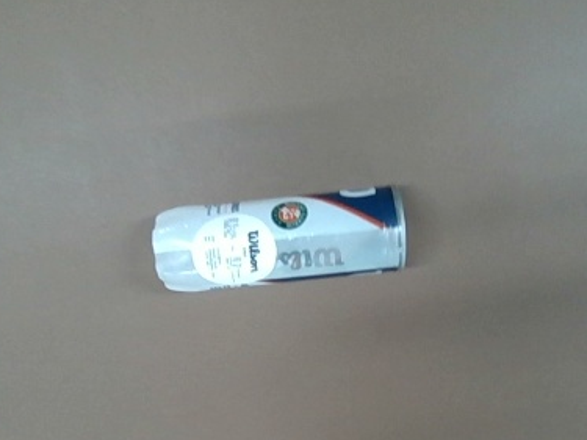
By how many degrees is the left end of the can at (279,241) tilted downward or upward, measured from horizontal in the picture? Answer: Downward by 8°
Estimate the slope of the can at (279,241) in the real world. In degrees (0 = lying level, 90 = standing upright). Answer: 0°
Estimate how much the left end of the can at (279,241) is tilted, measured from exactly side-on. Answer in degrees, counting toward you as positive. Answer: -2
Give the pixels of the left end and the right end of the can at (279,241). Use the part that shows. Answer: (154,259) and (405,224)
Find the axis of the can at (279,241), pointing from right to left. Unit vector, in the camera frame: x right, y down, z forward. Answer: (-0.99, 0.14, 0.01)
